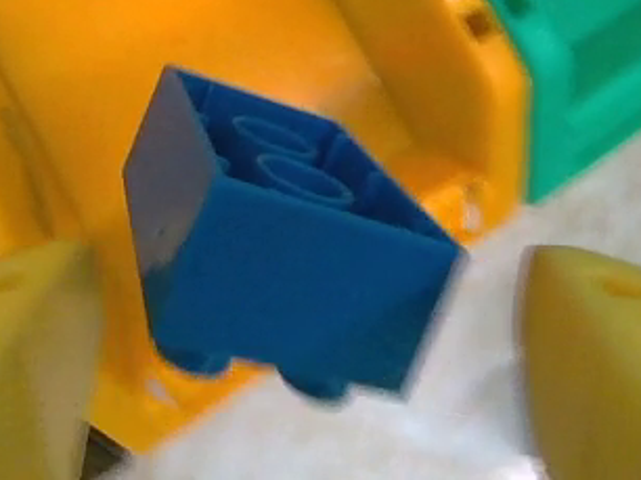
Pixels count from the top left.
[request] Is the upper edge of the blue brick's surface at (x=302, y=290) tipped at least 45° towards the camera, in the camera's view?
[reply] no
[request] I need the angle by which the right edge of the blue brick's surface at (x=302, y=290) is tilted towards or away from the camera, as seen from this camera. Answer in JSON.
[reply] {"direction": "away", "degrees": 15}
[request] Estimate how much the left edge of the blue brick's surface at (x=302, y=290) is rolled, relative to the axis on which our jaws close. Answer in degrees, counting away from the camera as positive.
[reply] -13
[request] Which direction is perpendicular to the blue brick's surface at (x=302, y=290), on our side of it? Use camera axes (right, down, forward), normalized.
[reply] x=0.24, y=0.45, z=-0.86
